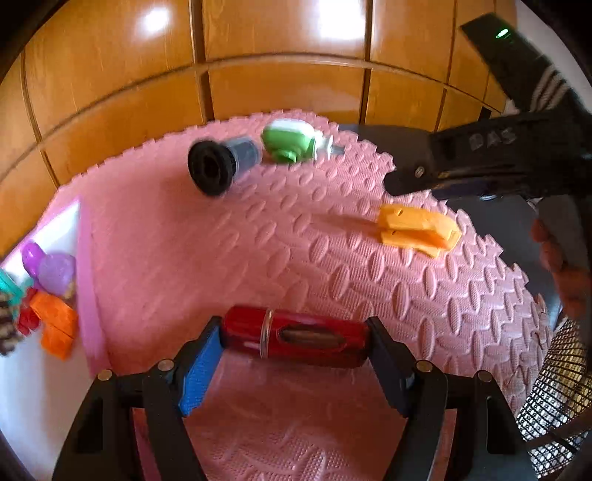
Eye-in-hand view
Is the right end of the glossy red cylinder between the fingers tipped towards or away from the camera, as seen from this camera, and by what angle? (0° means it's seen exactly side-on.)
3 degrees towards

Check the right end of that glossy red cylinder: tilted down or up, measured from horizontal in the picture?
down

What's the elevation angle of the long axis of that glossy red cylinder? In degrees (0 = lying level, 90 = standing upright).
0 degrees

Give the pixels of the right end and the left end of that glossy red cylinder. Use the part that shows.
(368, 347) and (220, 323)

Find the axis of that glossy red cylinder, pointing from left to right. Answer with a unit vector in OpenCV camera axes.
[0.99, 0.13, -0.10]

